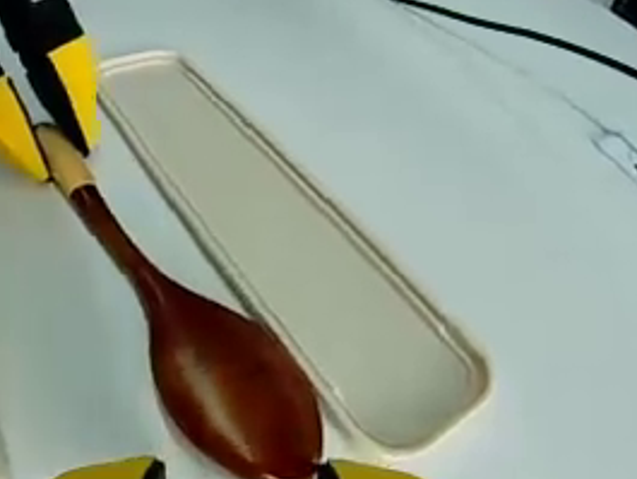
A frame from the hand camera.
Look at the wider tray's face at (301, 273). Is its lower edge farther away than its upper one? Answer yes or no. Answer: no
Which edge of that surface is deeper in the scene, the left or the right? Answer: right
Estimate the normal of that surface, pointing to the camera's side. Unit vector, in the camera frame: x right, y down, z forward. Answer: x=0.20, y=-0.70, z=-0.69
